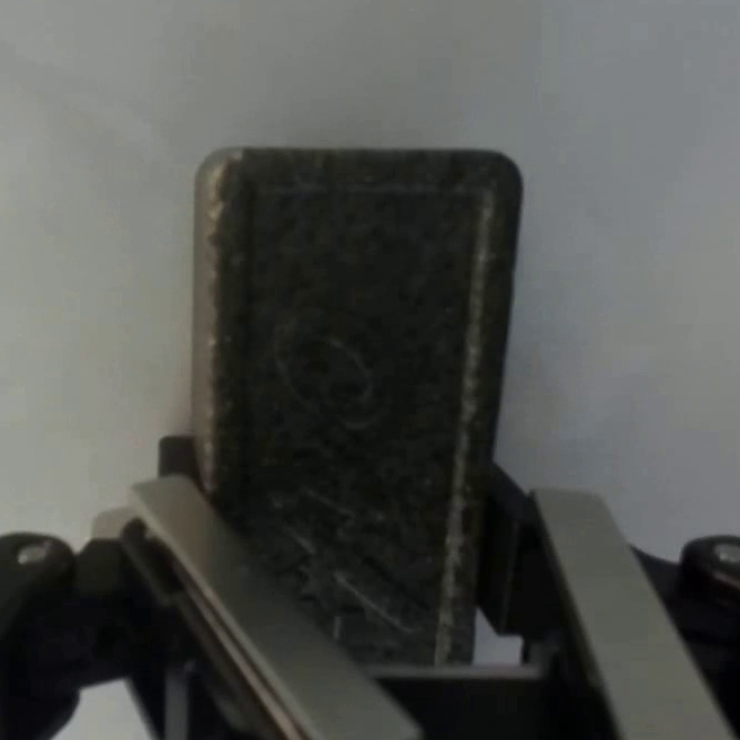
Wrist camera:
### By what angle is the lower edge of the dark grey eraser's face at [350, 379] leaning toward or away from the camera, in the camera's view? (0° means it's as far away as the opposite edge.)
Away by 12°.

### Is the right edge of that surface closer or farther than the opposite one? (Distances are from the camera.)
Farther.

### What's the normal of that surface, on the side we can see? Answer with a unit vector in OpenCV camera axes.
[0.28, 0.19, -0.94]

